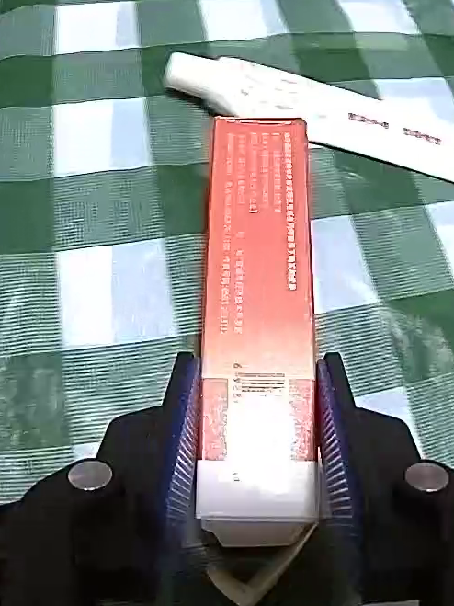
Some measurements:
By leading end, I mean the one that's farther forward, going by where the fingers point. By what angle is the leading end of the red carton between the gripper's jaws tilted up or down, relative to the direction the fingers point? Up by 48 degrees.
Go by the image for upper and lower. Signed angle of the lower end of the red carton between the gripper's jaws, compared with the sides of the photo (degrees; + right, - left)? 0
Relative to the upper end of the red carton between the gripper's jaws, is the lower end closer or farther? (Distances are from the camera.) Closer.
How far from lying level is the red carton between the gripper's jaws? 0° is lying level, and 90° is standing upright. 3 degrees.
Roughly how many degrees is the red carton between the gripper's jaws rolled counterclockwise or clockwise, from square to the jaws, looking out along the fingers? 0 degrees.
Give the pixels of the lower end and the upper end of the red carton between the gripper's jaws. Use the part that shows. column 256, row 547 and column 259, row 118
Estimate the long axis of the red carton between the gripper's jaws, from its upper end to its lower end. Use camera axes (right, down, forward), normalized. (-0.03, 0.95, -0.32)
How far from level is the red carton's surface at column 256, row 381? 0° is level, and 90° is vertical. 7 degrees.
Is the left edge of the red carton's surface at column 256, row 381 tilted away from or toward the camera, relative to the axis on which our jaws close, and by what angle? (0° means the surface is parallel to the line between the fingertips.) Toward by 1 degree.
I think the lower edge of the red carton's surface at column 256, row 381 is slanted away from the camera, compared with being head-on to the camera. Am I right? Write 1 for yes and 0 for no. 0
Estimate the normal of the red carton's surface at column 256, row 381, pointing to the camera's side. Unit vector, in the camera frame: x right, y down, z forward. (-0.03, -0.32, -0.95)
